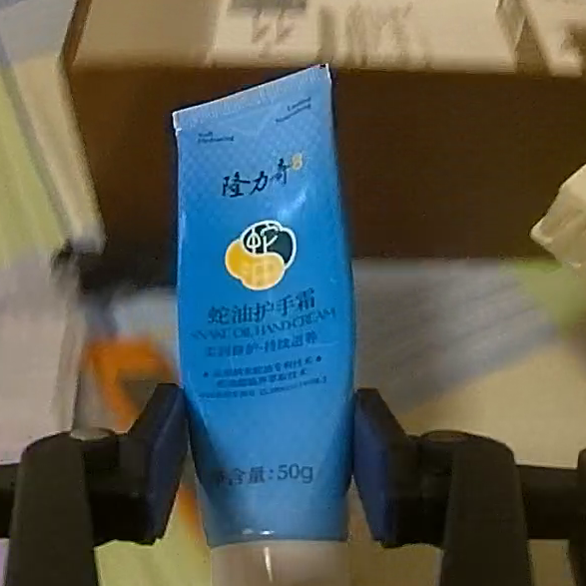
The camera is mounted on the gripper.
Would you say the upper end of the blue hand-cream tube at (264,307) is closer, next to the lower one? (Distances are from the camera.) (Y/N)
N
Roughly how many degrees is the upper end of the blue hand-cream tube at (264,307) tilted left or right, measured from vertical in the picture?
2° left.
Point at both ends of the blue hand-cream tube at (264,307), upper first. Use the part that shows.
(254,67) and (274,546)
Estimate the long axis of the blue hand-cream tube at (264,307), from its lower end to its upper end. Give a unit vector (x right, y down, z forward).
(-0.05, -0.94, 0.34)
